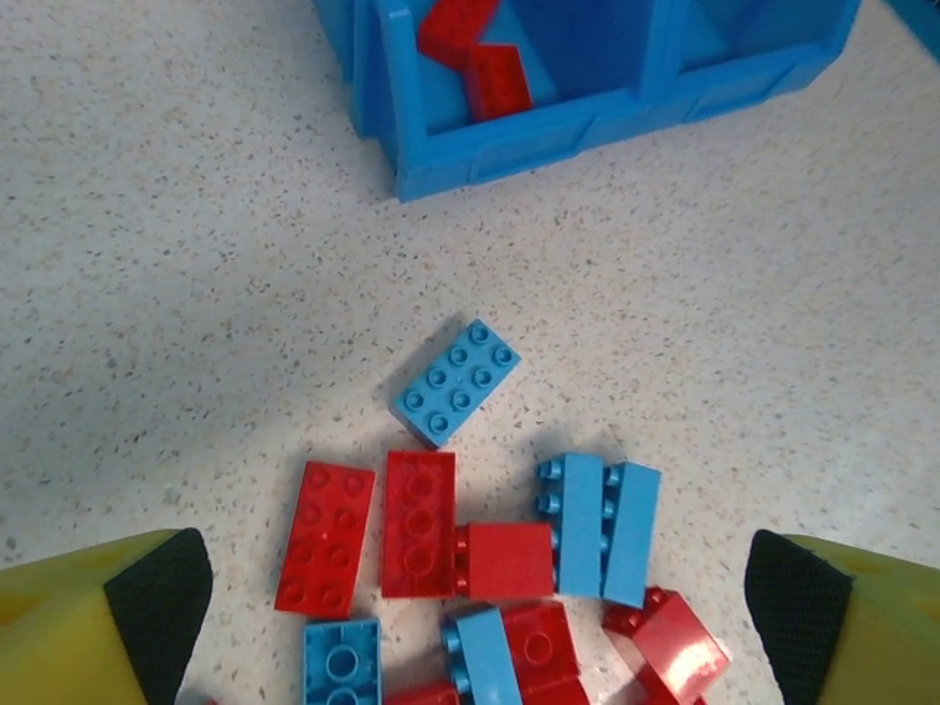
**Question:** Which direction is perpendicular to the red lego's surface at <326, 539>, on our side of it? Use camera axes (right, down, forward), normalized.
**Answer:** (0.16, -0.33, -0.93)

